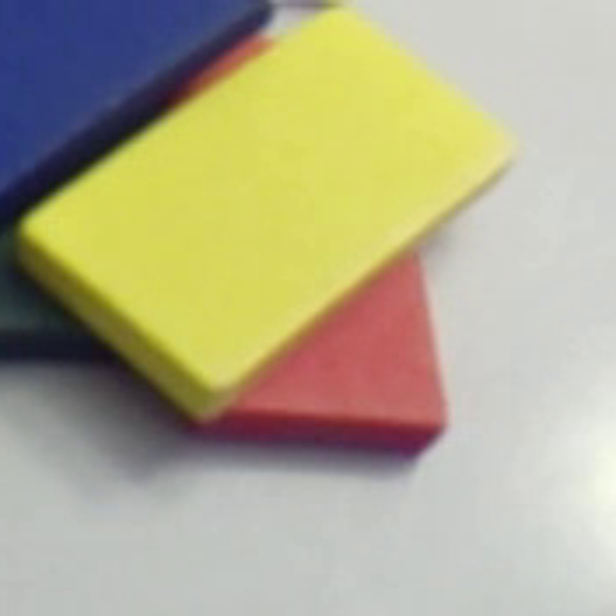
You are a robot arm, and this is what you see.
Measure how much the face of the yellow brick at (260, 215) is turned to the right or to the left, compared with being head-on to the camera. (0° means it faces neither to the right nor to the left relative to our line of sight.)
Right by 16 degrees
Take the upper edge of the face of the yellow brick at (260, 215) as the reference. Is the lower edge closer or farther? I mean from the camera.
Closer
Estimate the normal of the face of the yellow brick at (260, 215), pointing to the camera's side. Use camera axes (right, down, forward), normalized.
x=0.27, y=-0.49, z=-0.83
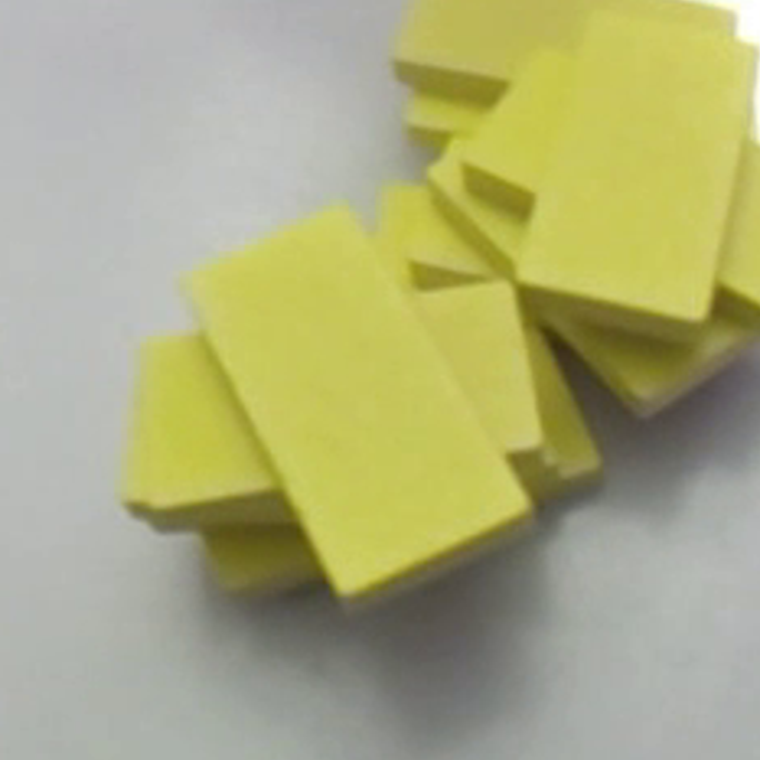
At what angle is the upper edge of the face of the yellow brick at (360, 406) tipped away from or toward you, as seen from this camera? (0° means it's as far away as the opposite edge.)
Away by 27 degrees
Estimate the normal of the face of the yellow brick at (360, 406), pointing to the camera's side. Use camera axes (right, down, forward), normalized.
x=-0.13, y=-0.46, z=-0.88
